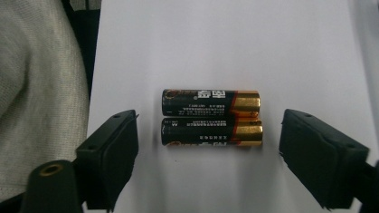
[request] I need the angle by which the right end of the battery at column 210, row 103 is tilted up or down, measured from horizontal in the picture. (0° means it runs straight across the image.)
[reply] Down by 1°
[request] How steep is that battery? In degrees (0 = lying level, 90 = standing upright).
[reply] 0°
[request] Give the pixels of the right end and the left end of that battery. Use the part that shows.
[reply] column 260, row 104 and column 162, row 102
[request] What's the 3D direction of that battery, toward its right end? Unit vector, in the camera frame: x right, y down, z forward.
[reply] [1.00, 0.01, -0.04]
